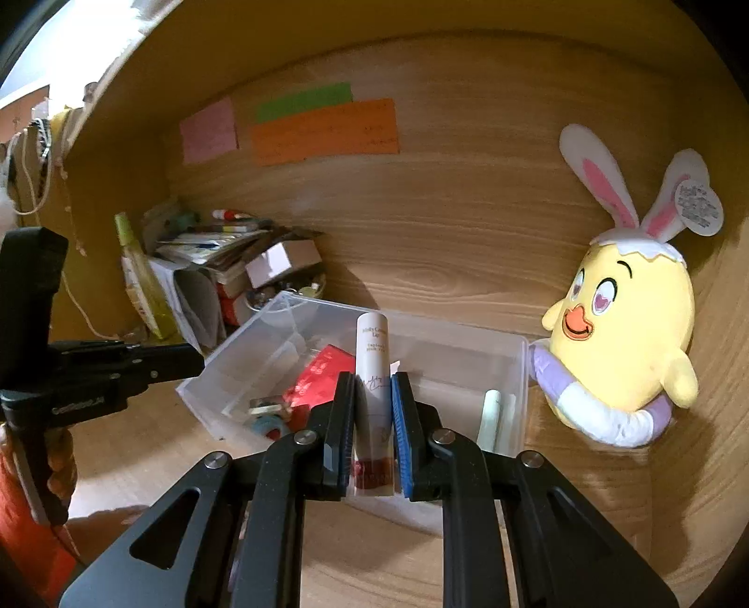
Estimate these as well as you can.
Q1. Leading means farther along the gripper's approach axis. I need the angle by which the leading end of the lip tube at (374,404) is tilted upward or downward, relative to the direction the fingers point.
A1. Up by 38°.

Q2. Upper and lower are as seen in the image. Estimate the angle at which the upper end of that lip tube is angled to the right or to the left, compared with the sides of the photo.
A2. 0°.

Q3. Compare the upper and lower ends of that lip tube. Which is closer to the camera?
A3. Lower.

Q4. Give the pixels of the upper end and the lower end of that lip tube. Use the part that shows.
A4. (374,312) and (373,495)

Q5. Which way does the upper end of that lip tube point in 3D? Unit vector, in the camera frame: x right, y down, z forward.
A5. [0.00, -0.78, 0.62]

